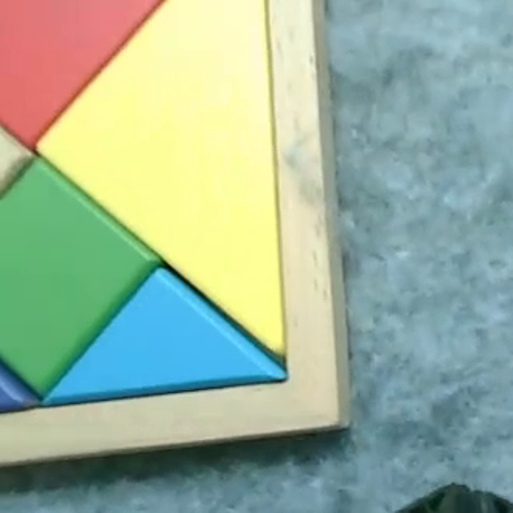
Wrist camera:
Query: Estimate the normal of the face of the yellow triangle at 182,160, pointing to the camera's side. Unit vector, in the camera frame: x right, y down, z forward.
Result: [-0.39, -0.28, -0.88]
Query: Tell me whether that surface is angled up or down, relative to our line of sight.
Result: Up.
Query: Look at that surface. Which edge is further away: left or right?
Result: The left edge.
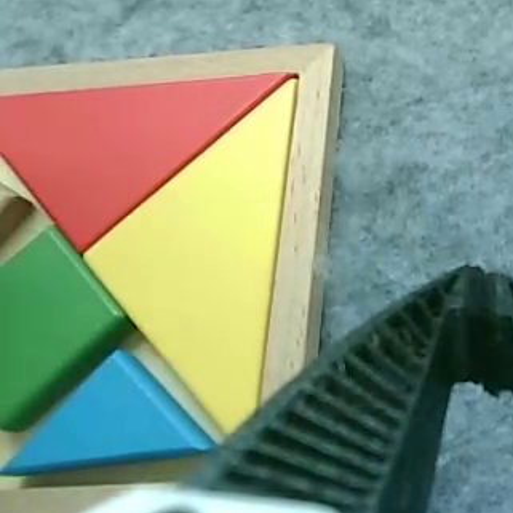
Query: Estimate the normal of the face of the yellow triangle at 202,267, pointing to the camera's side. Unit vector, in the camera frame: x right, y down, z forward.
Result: [-0.39, -0.31, -0.86]
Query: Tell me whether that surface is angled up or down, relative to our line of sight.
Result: Up.
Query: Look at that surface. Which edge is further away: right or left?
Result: The left edge.
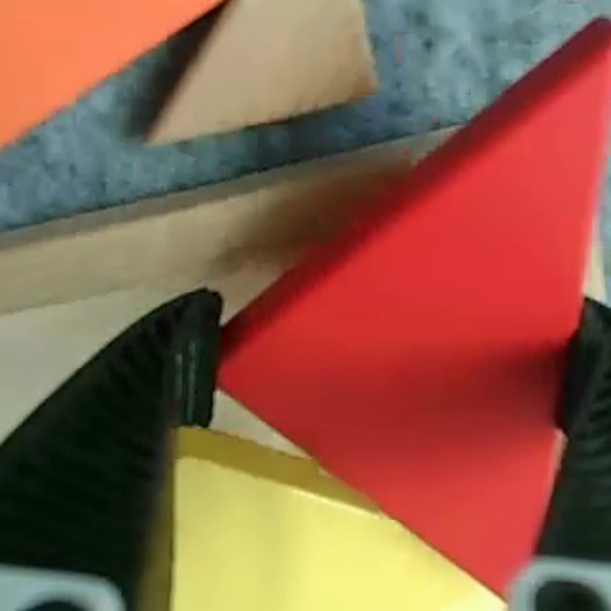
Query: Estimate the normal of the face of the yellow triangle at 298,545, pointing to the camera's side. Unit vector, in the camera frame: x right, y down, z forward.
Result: [0.13, 0.42, -0.90]
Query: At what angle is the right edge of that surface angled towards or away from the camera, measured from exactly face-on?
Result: 9 degrees away from the camera.
